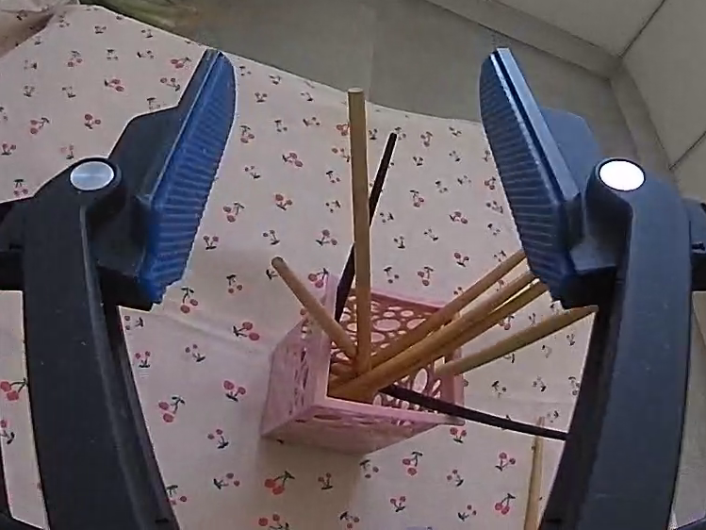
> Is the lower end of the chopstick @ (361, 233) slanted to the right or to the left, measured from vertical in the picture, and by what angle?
2° to the right
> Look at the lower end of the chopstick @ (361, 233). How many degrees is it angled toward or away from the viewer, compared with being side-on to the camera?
31° away from the viewer
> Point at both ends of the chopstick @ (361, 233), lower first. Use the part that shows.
(365, 373) and (356, 89)
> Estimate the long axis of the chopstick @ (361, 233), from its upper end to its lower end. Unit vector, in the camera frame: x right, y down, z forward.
(0.03, 0.84, 0.53)
